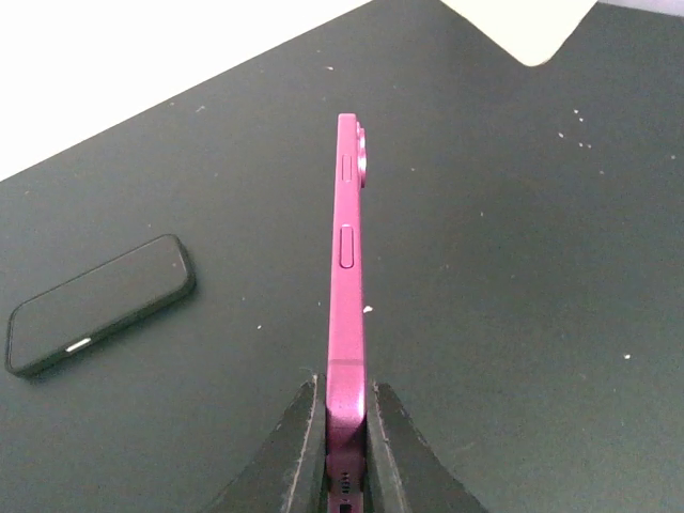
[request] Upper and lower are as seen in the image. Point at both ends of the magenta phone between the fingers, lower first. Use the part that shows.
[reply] (343, 512) and (350, 113)
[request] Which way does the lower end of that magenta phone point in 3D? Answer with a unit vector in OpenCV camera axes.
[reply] [-0.02, 0.68, -0.73]
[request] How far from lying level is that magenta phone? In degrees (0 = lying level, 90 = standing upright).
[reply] 6°
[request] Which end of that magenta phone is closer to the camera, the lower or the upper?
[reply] the lower end
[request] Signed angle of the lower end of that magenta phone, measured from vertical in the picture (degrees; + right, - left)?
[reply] -1
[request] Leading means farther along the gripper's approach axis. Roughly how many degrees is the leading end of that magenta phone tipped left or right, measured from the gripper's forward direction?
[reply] 1° right
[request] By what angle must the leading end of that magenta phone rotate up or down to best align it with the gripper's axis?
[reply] turn it 18° down
